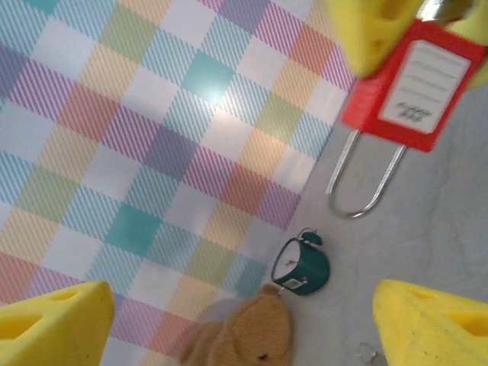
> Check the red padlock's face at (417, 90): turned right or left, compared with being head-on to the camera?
right
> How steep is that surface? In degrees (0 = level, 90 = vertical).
84 degrees
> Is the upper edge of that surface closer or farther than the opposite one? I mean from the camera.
closer
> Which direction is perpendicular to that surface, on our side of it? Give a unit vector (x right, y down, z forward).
[0.17, 0.40, -0.90]
